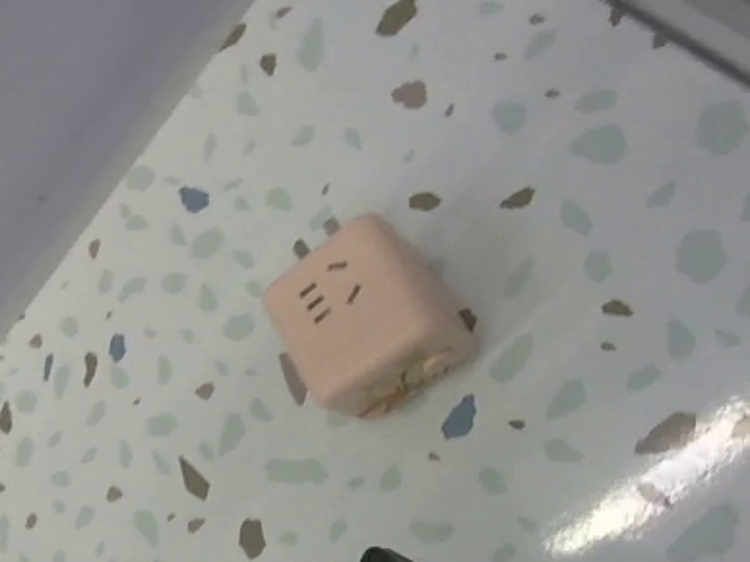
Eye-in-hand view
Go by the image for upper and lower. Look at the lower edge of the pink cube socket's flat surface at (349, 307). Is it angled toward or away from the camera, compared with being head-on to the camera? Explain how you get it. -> Normal (right, down, forward): [-0.34, -0.25, -0.91]
Result: toward the camera
